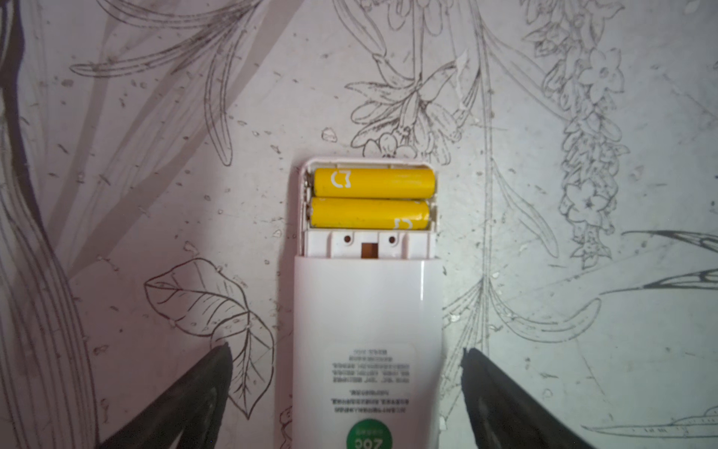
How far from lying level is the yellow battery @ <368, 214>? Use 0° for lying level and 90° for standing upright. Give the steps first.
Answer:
Ends: right <429, 215>; left <309, 213>
Axis, left to right (right, down, forward): (1.00, 0.01, 0.10)
Up: (0.08, 0.03, -1.00)
Result: 1 degree
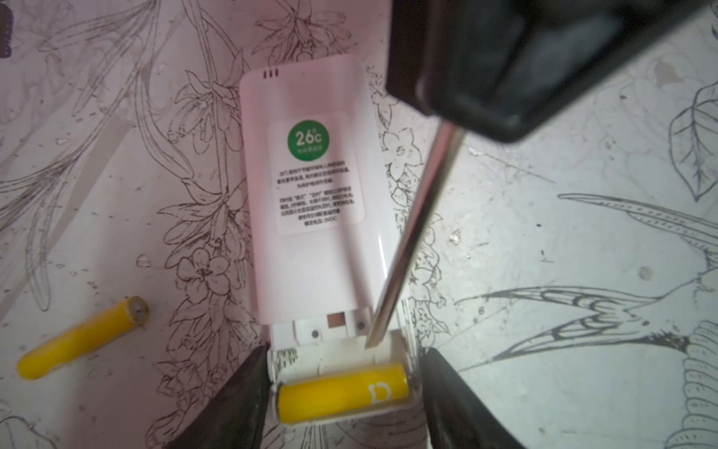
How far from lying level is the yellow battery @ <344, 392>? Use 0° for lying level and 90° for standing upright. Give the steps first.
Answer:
Ends: left <278, 409>; right <406, 376>
Axis, right to left (right, down, forward): (-0.97, 0.23, -0.06)
Up: (0.03, -0.17, -0.99)
Result: 1 degree
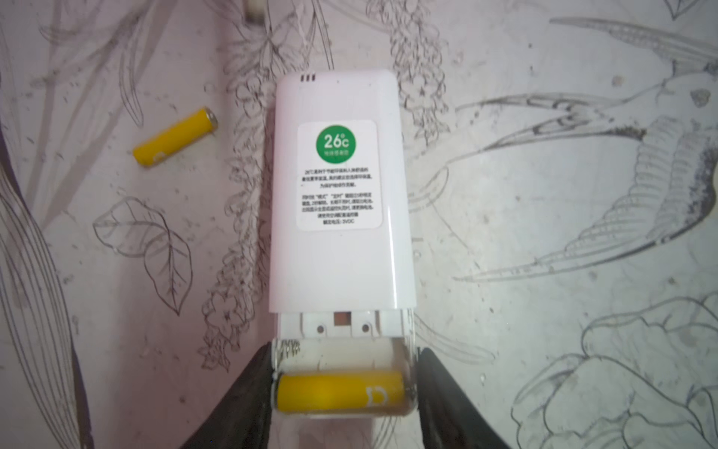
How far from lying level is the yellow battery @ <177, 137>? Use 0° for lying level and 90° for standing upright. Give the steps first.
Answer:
Ends: right <214, 115>; left <137, 161>
Axis, left to right (right, down, forward): (0.88, -0.47, 0.01)
Up: (-0.01, -0.03, -1.00)
Result: 0 degrees
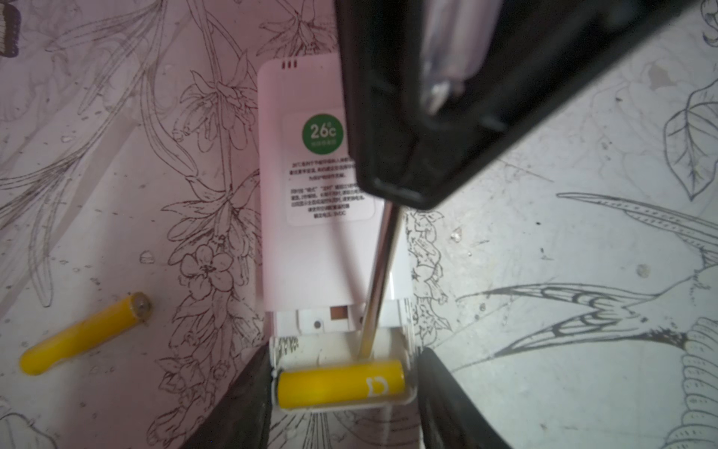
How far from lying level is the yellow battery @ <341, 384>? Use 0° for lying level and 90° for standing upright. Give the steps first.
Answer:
Ends: right <404, 377>; left <276, 392>
Axis, left to right (right, down, forward): (0.99, -0.11, 0.05)
Up: (0.04, -0.18, -0.98)
Result: 1 degree
